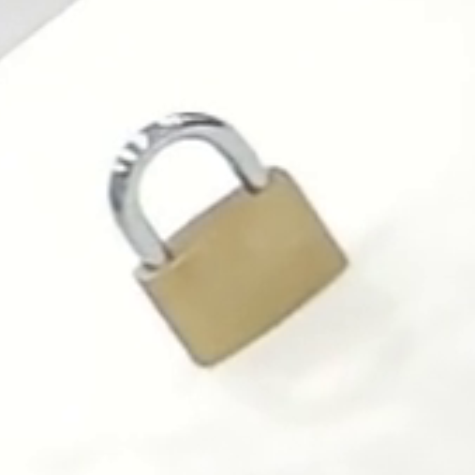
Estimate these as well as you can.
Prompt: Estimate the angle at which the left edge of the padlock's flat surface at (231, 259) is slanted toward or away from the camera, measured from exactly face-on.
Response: toward by 22°

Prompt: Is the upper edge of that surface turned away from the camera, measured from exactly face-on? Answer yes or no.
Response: no

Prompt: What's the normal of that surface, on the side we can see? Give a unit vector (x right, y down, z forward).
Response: [0.37, 0.19, -0.91]

